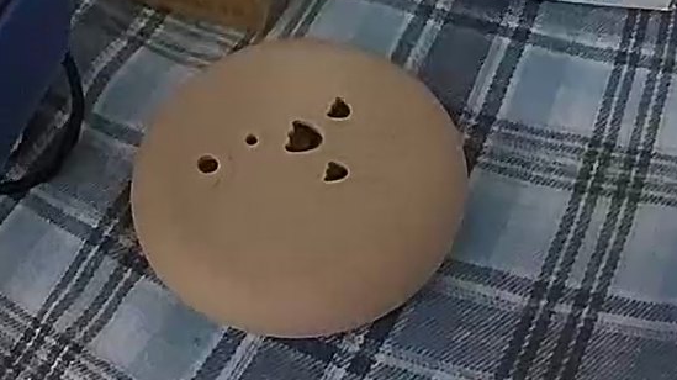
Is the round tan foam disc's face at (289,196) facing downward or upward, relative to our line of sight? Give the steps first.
Normal (right, down, forward): (-0.10, -0.45, -0.89)
Result: Upward
